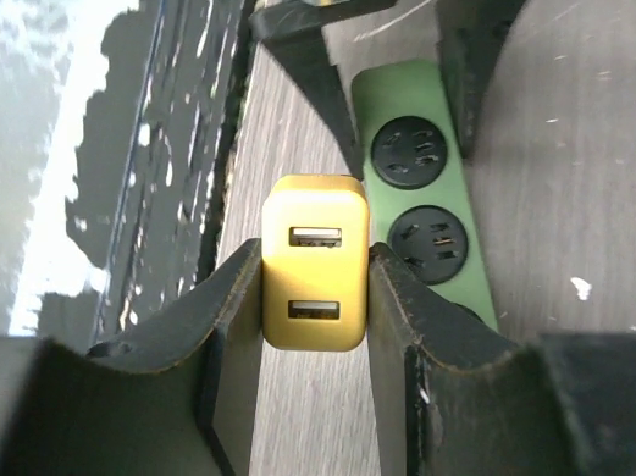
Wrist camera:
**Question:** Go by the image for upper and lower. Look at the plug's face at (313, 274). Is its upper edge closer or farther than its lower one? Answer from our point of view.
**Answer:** closer

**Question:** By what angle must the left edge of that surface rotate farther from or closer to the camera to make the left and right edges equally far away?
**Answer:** turn it 2 degrees closer to the camera

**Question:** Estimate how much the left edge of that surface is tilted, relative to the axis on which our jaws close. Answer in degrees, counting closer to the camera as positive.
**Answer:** -1

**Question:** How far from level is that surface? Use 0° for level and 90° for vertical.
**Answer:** 21 degrees

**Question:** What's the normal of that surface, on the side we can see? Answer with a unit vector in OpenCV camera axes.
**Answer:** [-0.03, 0.12, -0.99]

